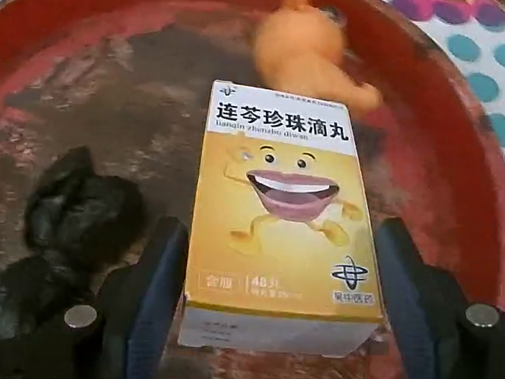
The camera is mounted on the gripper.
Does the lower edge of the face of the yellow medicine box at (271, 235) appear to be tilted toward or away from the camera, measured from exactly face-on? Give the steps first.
Normal (right, down, forward): (0.15, -0.60, -0.78)
Result: toward the camera
